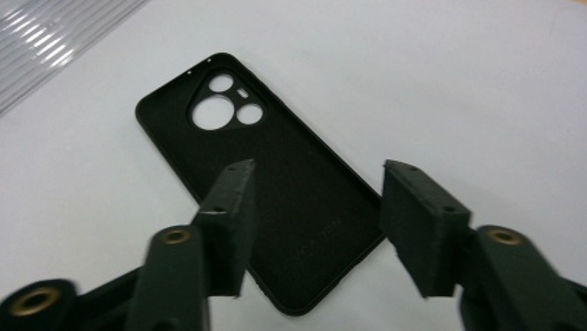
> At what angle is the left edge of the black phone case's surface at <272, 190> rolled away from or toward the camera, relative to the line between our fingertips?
3° away from the camera
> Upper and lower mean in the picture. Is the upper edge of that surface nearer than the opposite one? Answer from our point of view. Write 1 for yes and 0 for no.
0
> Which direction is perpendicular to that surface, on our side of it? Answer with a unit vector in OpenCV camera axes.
x=-0.05, y=-0.44, z=-0.90
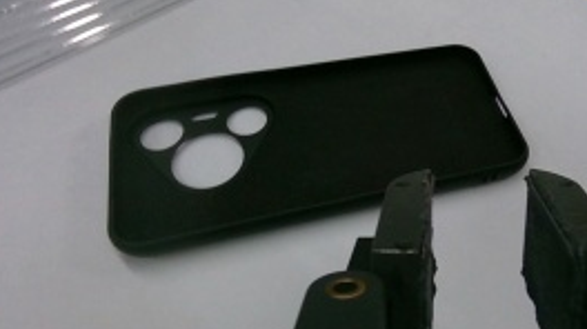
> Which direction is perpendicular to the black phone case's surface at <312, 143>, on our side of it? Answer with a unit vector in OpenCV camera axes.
x=-0.17, y=-0.58, z=-0.80
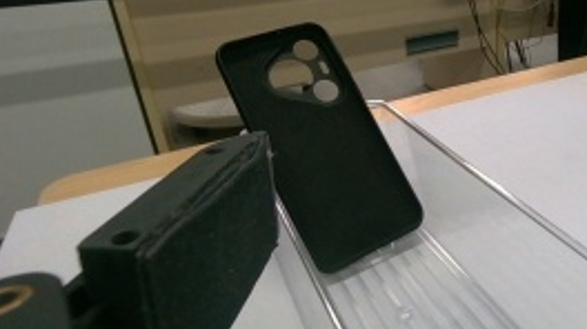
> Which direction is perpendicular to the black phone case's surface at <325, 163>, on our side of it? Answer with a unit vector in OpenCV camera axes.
x=0.07, y=-0.34, z=-0.94
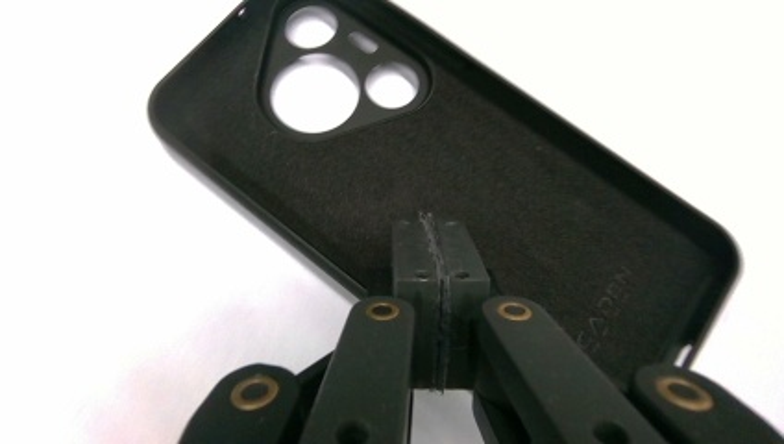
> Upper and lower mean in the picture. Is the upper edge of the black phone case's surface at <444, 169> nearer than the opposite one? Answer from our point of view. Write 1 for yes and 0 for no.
0
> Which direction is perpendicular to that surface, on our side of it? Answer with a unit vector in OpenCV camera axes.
x=0.05, y=-0.27, z=-0.96
